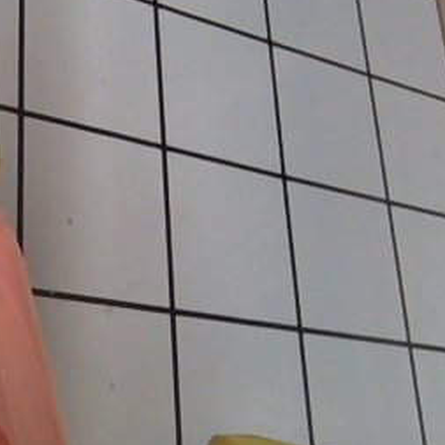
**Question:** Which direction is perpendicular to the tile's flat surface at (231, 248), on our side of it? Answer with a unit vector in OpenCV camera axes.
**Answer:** x=0.72, y=-0.24, z=-0.65

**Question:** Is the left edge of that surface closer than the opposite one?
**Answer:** Yes.

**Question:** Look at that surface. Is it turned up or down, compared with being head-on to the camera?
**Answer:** Up.

